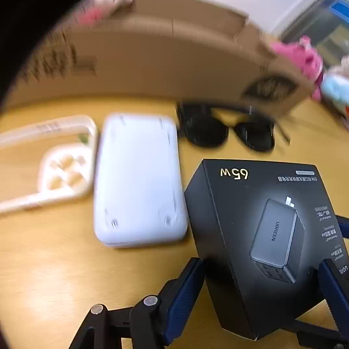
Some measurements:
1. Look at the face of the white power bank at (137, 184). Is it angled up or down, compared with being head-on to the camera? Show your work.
Normal (right, down, forward): x=0.21, y=-0.50, z=-0.84
Result: up
